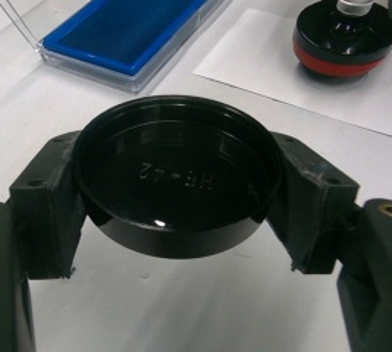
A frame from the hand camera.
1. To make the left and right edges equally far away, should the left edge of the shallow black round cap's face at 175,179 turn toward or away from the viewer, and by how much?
turn it 6 degrees away from the viewer
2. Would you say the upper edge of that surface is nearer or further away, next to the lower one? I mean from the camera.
further away
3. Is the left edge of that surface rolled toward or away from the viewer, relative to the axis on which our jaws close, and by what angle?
1 degree toward the viewer
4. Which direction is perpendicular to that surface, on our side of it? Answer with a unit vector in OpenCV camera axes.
[0.12, -0.67, -0.73]
